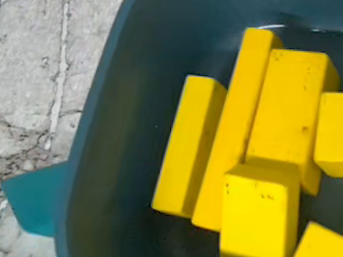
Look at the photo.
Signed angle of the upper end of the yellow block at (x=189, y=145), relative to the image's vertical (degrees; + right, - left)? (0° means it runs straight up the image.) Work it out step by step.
Ends: upper (x=206, y=77); lower (x=171, y=214)
Result: 15
